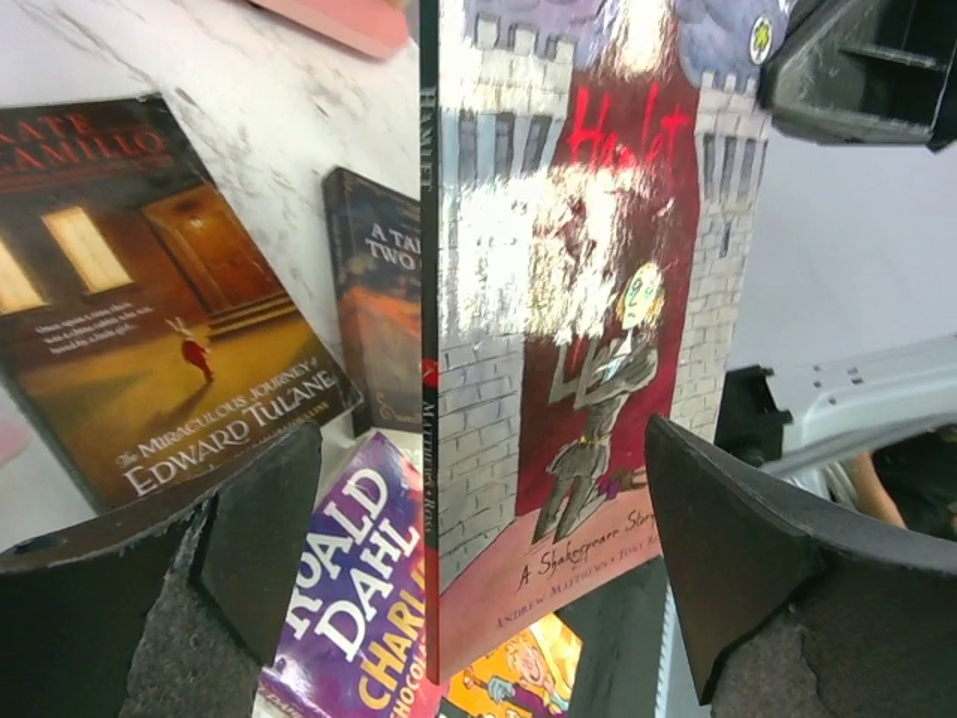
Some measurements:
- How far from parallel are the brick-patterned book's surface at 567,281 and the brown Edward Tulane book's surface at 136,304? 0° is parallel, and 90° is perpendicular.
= 41 deg.
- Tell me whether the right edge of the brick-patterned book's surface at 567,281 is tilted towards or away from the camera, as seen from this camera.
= Away.
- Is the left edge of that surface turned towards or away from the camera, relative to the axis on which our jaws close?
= Towards.
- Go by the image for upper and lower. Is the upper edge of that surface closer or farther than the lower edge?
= Closer.
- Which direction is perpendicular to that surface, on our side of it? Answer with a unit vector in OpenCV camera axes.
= (0.59, 0.28, -0.76)
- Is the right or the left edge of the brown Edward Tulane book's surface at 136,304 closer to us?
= Left.
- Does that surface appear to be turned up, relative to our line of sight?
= Yes.
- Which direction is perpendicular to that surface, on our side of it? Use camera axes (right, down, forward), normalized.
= (0.64, -0.40, -0.65)
